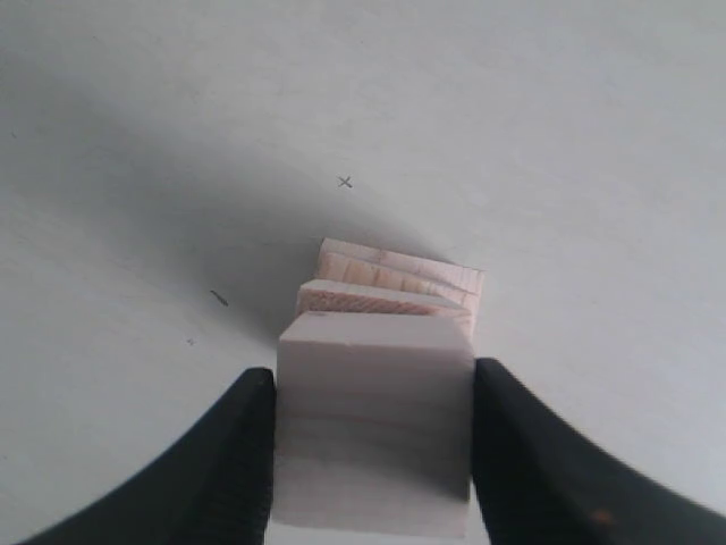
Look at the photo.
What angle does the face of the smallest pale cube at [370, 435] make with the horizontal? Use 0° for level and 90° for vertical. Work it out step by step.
Normal (right, down, forward): x=-0.04, y=0.06, z=-1.00
Up: x=-0.05, y=0.03, z=-1.00
Result: 2°
